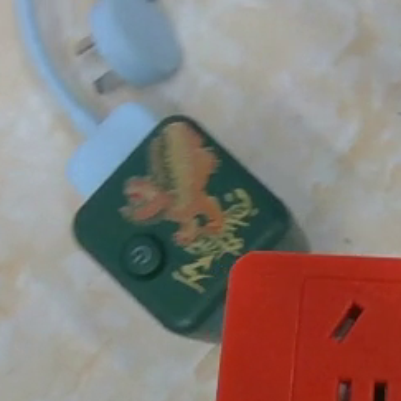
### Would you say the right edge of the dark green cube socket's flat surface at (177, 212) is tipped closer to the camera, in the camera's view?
yes

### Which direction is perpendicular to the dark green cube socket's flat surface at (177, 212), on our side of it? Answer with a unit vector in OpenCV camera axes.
x=-0.27, y=-0.25, z=-0.93

